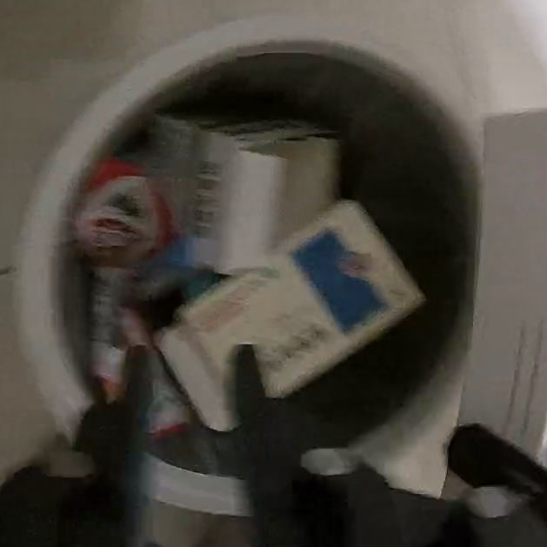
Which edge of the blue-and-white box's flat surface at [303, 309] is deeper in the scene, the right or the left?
the right edge
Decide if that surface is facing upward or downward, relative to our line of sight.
downward
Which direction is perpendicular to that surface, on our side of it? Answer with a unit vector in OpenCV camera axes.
x=0.26, y=0.12, z=-0.96
